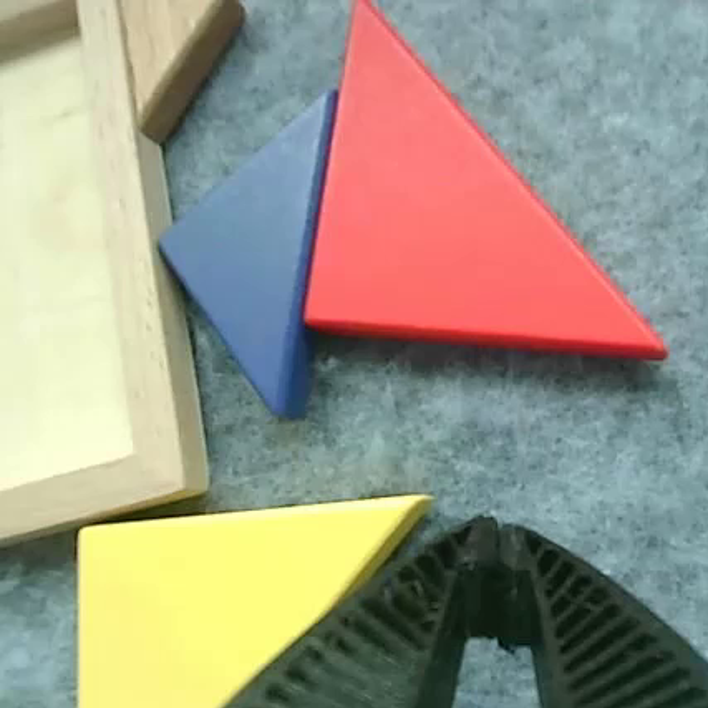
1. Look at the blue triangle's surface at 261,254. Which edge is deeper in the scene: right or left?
Left
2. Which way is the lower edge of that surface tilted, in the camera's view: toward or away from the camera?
Toward
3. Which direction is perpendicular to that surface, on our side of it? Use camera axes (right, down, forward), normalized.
x=-0.46, y=-0.19, z=-0.87
